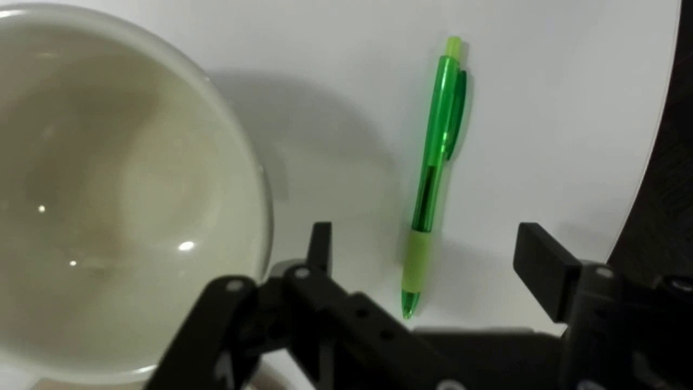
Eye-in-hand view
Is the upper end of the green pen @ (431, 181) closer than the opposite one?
yes

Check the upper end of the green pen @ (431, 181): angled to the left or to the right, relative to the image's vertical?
right

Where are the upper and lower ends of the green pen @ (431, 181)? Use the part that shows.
(460, 37) and (404, 318)

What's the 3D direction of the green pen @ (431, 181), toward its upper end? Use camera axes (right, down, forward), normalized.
x=0.13, y=-0.95, z=-0.27

